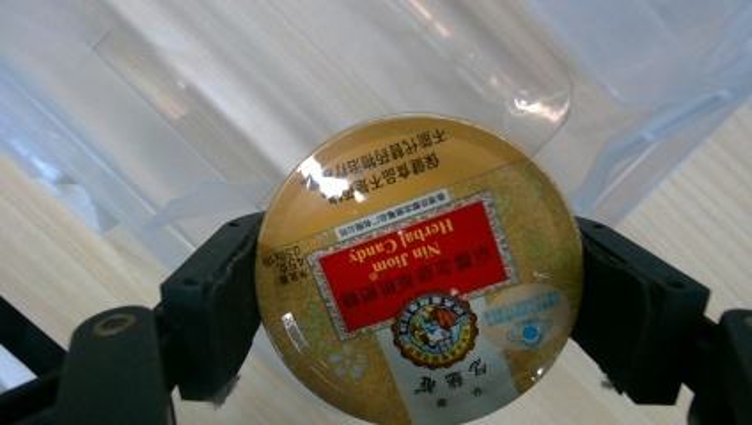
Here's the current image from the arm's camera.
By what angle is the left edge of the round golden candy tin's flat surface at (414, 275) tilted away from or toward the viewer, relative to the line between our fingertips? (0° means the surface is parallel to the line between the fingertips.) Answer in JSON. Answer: {"direction": "away", "degrees": 1}
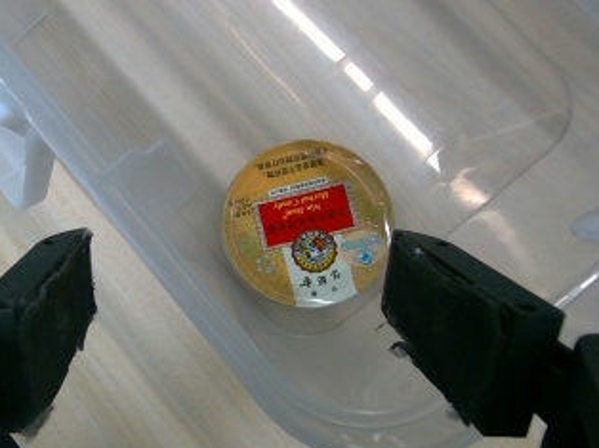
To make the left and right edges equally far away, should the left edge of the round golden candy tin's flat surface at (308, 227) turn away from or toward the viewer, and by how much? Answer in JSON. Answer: {"turn": "away", "degrees": 9}
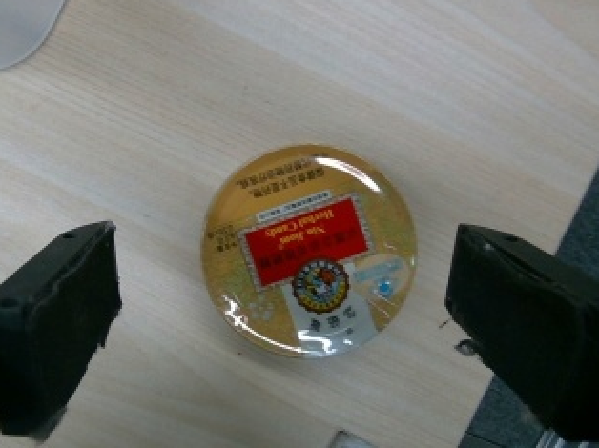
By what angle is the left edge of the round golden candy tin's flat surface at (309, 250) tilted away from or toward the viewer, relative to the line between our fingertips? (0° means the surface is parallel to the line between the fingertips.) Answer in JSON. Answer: {"direction": "none", "degrees": 0}
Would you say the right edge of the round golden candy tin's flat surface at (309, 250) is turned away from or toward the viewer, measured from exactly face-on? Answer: away
